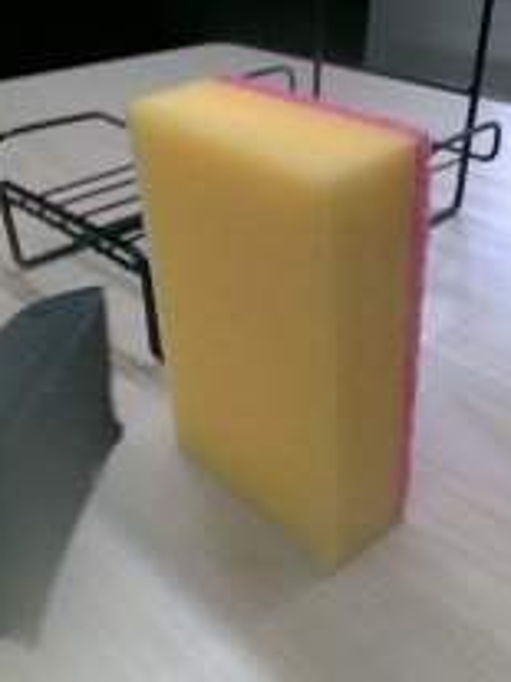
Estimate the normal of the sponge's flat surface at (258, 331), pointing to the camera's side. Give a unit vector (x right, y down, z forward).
(-0.75, 0.42, -0.51)
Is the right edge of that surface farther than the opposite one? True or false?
False
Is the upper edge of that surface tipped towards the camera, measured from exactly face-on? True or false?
True
